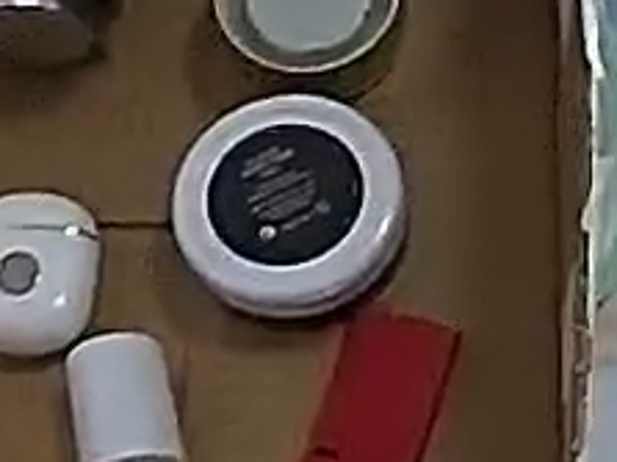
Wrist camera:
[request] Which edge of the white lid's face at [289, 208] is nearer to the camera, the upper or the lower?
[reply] Lower
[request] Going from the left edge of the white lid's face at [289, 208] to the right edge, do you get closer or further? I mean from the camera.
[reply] Closer
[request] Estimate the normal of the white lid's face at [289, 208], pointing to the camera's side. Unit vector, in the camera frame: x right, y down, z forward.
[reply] [-0.16, -0.40, -0.90]
